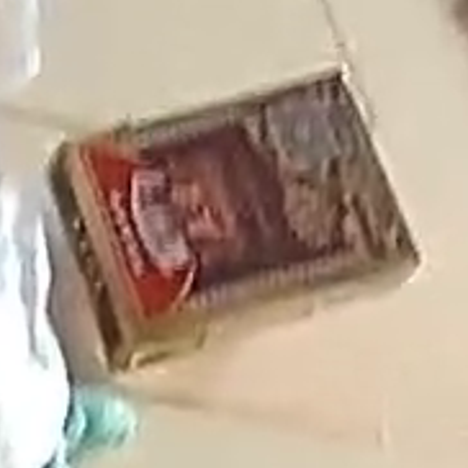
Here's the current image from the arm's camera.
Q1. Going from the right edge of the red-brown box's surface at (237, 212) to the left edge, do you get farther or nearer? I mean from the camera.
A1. nearer

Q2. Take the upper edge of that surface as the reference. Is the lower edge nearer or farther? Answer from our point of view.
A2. nearer

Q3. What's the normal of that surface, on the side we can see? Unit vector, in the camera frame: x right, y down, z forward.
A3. x=0.18, y=-0.39, z=-0.90

